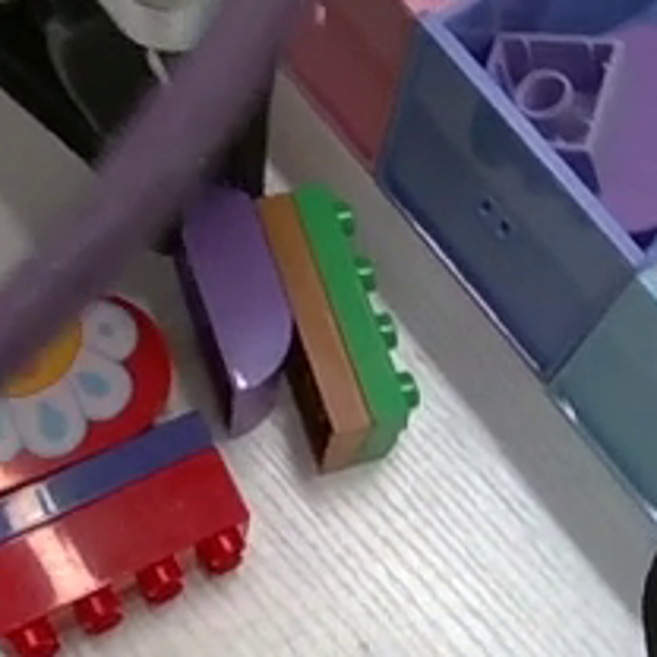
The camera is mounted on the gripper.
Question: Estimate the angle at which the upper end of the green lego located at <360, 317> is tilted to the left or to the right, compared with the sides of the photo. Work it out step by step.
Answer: Ends: upper <311, 183>; lower <409, 449>
Result: To the left by 20 degrees.

